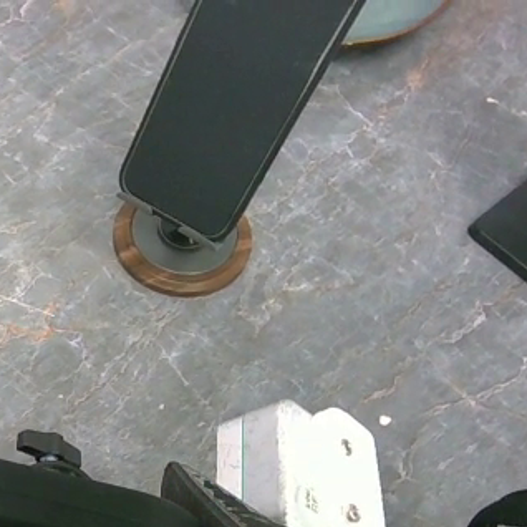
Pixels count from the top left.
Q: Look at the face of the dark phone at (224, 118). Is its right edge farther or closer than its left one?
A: Closer.
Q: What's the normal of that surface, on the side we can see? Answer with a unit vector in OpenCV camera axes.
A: (-0.17, 0.19, -0.97)
